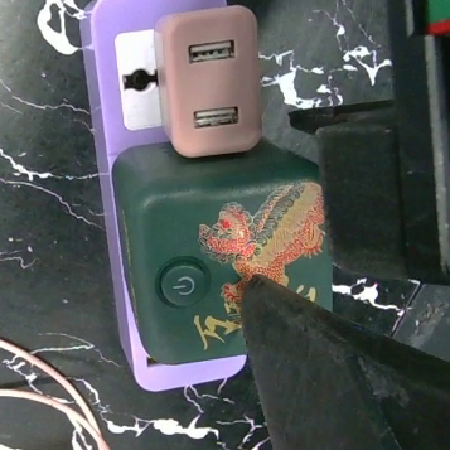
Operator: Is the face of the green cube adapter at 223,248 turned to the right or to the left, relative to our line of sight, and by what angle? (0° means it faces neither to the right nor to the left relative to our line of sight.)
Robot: 18° to the right
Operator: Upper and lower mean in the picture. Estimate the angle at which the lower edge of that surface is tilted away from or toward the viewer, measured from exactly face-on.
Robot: 19° away from the viewer
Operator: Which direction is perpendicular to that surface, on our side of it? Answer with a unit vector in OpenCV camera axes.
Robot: x=0.30, y=0.27, z=-0.91
